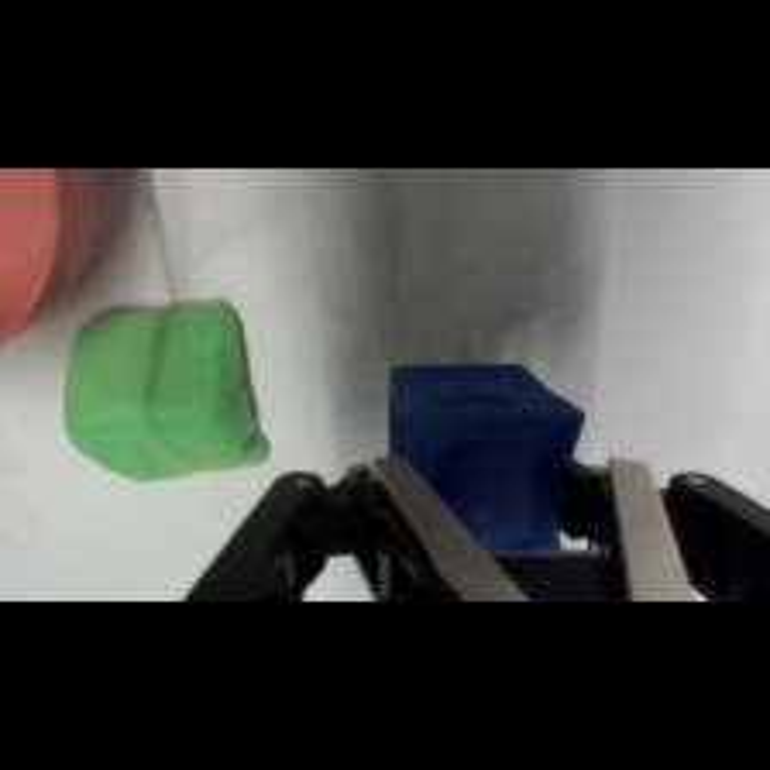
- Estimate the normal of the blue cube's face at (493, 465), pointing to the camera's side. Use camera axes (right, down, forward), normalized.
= (0.05, 0.26, -0.96)
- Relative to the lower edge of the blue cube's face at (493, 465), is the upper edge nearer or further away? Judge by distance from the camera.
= Nearer.
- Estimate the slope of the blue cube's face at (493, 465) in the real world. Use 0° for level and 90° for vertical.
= 4 deg.
